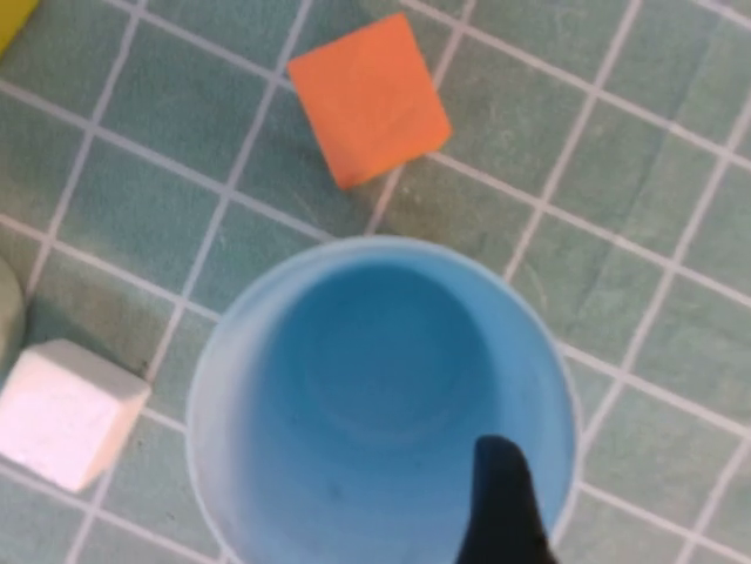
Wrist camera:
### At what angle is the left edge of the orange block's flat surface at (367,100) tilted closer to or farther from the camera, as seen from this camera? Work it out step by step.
Normal (right, down, forward): x=0.02, y=0.09, z=-1.00
Result: 0°

